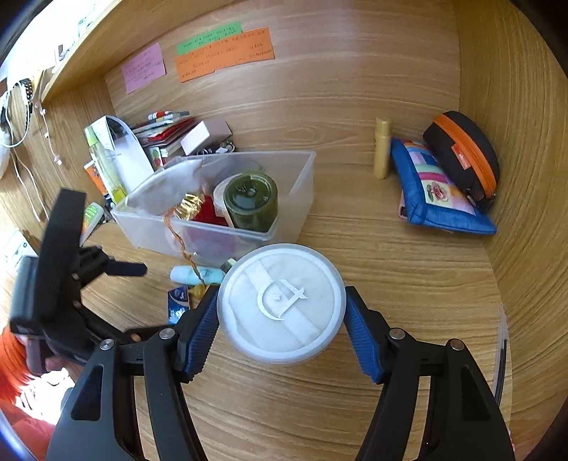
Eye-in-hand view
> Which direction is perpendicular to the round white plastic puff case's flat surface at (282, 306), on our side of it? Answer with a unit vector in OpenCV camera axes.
[-0.06, -0.63, -0.78]
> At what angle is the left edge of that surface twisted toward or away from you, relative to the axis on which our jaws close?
away from me by 4°
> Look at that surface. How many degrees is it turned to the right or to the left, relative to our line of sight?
to the left by 4°
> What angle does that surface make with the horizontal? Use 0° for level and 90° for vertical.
10°
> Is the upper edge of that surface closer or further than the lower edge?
further
